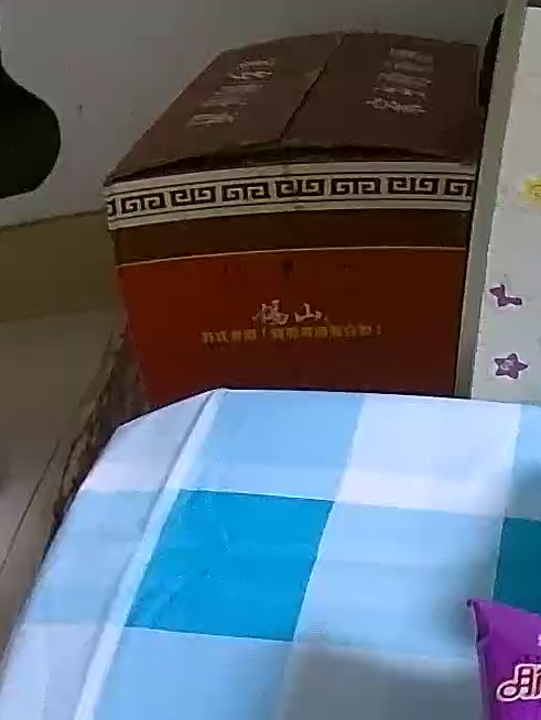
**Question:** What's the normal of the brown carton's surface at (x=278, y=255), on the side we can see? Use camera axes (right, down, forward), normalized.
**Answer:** [-0.17, 0.55, -0.82]

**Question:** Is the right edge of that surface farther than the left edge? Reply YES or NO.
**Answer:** NO

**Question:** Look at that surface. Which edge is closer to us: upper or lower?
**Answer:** upper

